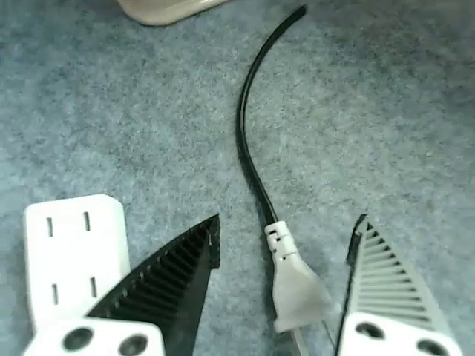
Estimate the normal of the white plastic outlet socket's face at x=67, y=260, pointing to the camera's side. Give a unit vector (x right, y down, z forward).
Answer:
x=0.14, y=-0.30, z=-0.95
